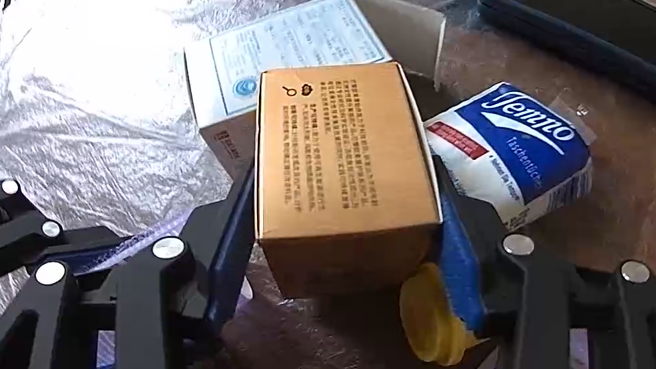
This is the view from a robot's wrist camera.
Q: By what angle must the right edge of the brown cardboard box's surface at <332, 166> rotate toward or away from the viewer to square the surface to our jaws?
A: 0 degrees
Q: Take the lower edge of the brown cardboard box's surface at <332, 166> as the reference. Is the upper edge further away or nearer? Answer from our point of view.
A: Further away
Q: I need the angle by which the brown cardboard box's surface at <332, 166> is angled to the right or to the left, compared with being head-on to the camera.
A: 1 degree left
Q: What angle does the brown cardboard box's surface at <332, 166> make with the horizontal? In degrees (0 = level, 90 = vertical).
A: 7 degrees
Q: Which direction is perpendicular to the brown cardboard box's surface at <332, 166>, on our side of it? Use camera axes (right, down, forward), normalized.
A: x=-0.03, y=-0.47, z=-0.88
